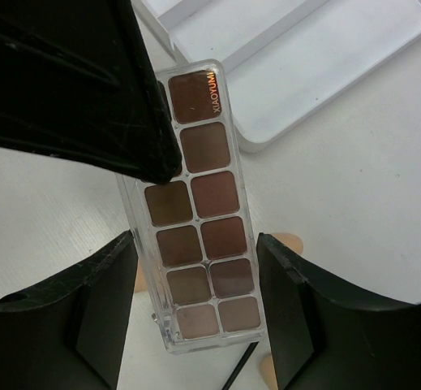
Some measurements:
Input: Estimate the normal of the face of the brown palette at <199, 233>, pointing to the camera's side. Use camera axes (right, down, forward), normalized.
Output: (0.04, 0.22, -0.97)
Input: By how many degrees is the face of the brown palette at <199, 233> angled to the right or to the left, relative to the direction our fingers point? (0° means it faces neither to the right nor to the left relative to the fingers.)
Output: to the right by 1°
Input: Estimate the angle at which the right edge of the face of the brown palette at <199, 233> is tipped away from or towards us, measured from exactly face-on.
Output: away from us by 1°
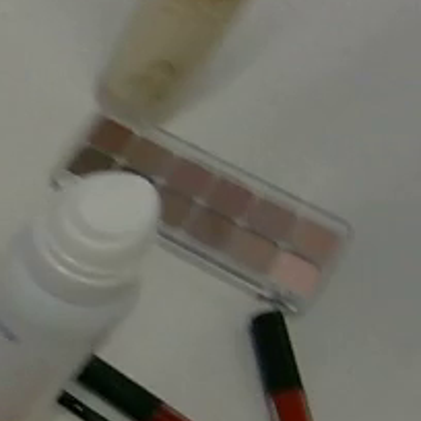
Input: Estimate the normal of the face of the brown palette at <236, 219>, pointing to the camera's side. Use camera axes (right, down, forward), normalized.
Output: (0.42, -0.53, -0.74)
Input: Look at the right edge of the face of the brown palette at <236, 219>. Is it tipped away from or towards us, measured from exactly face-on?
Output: away from us
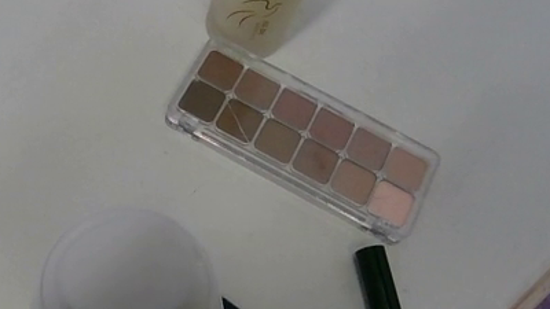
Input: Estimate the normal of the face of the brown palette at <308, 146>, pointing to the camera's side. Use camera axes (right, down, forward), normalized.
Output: (0.31, -0.43, -0.85)
